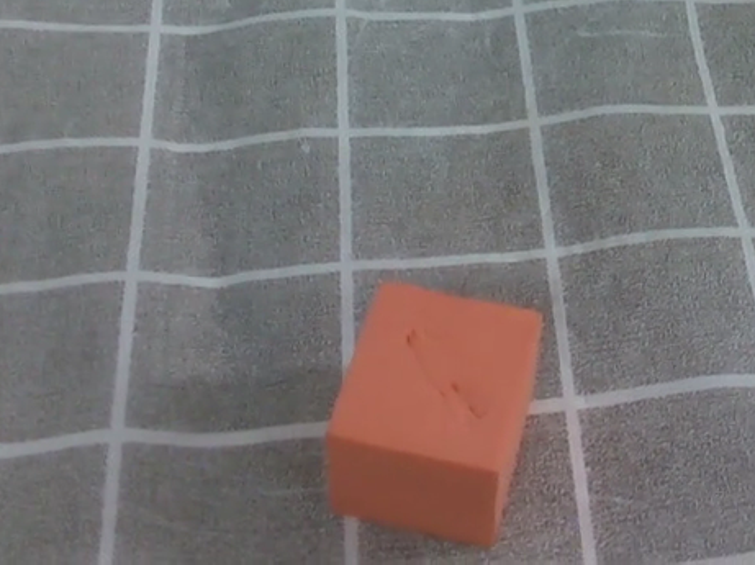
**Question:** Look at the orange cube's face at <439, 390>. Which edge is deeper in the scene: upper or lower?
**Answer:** upper

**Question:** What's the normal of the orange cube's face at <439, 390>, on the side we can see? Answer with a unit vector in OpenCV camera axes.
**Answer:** [0.01, -0.55, -0.83]

